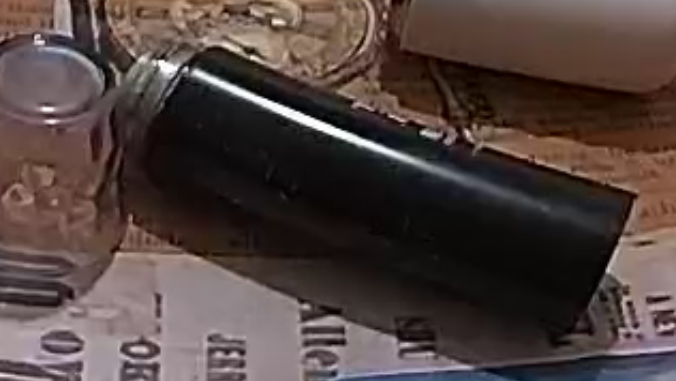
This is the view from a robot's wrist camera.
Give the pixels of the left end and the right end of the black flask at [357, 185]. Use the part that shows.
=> [107, 75] and [614, 272]
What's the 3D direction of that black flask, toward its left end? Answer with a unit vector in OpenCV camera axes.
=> x=-0.90, y=-0.42, z=0.15
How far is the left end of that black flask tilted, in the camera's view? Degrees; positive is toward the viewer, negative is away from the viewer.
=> -8
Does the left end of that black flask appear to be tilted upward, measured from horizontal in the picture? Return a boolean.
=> true
